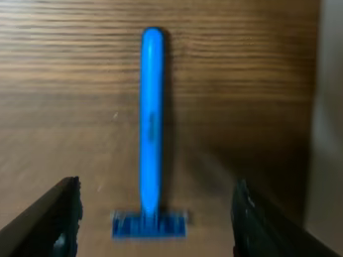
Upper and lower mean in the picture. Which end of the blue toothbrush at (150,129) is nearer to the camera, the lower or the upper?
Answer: the upper end
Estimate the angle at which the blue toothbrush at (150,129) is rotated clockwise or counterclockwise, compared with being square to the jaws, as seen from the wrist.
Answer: 1 degree clockwise
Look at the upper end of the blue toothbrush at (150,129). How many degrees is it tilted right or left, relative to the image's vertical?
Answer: 1 degree right
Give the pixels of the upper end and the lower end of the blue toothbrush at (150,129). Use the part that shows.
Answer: (153,28) and (148,239)
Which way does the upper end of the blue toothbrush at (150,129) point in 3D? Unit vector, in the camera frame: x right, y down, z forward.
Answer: [0.04, -0.93, -0.35]
